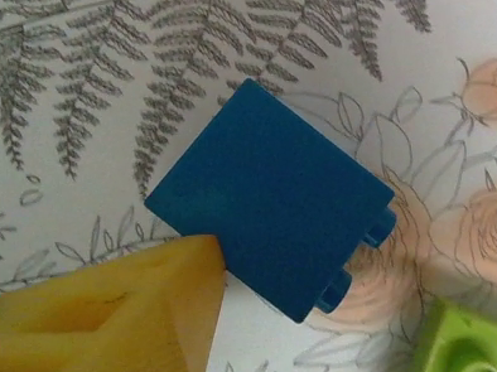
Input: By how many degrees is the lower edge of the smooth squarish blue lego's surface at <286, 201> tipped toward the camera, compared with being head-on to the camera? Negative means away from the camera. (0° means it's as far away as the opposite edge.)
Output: -13
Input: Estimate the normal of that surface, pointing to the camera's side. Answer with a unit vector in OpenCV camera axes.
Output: [-0.17, 0.20, -0.97]
